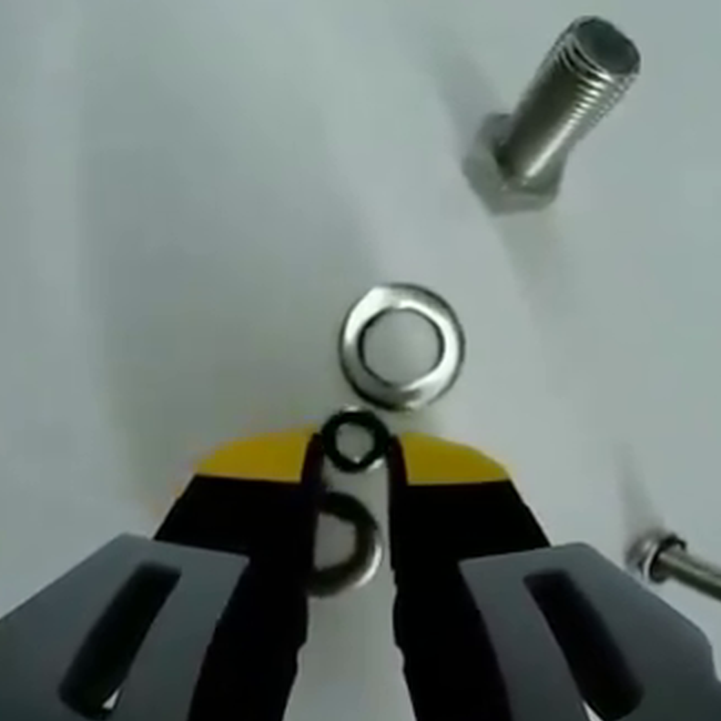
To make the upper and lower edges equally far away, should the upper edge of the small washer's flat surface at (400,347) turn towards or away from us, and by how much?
Turn it 2° towards us.

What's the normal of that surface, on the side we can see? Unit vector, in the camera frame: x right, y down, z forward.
[0.05, -0.01, -1.00]

